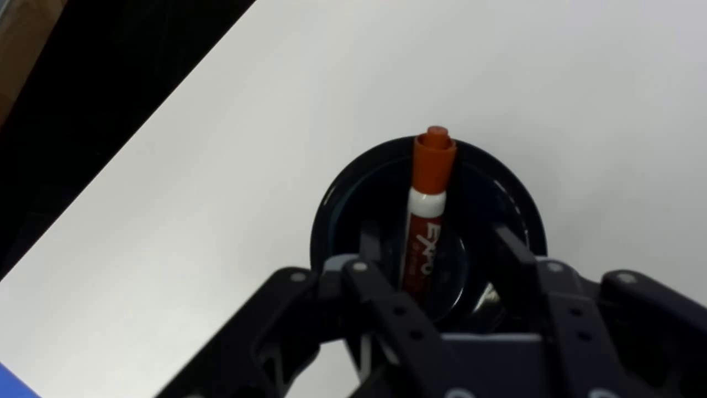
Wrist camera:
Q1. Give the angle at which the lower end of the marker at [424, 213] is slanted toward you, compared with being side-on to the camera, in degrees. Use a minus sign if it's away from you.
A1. -33

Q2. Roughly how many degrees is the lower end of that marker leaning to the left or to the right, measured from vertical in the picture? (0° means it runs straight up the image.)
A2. left by 8 deg

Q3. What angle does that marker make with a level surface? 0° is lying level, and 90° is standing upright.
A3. 45 deg

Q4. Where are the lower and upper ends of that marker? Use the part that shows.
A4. [411, 300] and [437, 126]

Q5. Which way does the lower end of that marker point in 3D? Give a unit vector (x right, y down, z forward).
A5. [-0.03, 0.86, 0.51]

